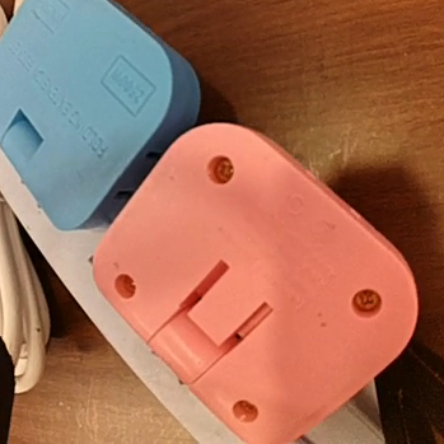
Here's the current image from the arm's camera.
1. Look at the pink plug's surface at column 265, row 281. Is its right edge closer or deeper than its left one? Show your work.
Normal (right, down, forward): (-0.39, 0.09, -0.92)
Result: Closer
